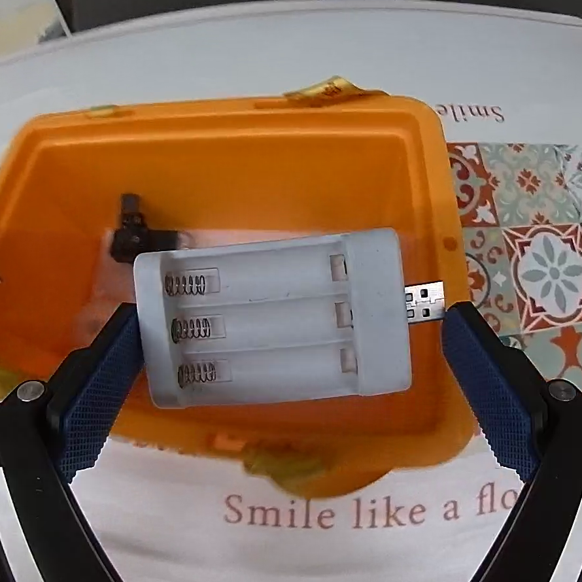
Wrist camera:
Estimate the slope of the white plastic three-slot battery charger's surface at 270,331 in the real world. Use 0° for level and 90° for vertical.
23 degrees.
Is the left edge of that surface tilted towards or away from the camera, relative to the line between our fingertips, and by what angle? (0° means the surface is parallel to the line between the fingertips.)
2 degrees away.
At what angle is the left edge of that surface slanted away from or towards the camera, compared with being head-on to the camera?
5 degrees away.
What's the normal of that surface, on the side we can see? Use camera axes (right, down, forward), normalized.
[-0.04, 0.05, -1.00]
